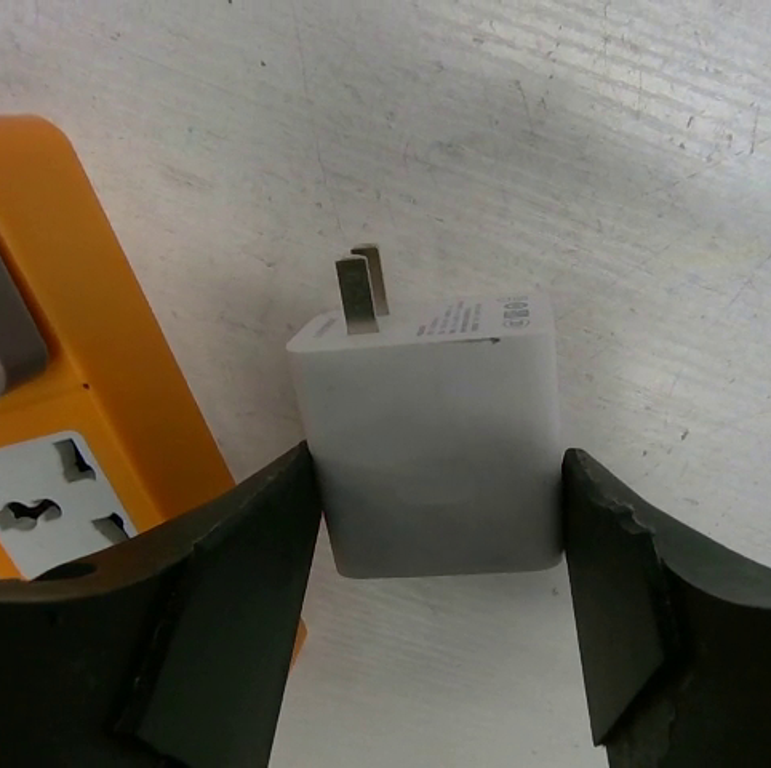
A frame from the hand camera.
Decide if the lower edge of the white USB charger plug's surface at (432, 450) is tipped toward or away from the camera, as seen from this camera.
Away
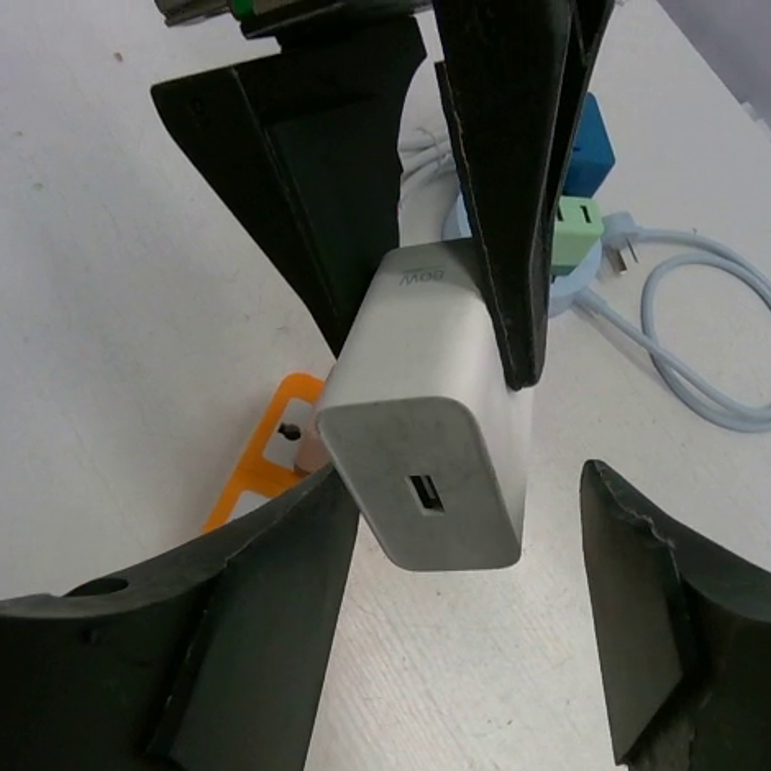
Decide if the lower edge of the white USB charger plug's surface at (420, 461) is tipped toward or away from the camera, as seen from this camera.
Away
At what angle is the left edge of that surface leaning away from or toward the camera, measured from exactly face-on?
6 deg away
